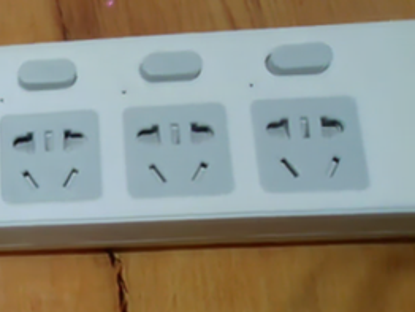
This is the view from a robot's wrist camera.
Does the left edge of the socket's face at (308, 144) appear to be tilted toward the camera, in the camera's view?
yes

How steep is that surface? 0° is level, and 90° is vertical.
2°

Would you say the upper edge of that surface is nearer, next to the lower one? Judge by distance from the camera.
no

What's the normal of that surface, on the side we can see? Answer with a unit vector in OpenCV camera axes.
(0.23, -0.40, -0.89)

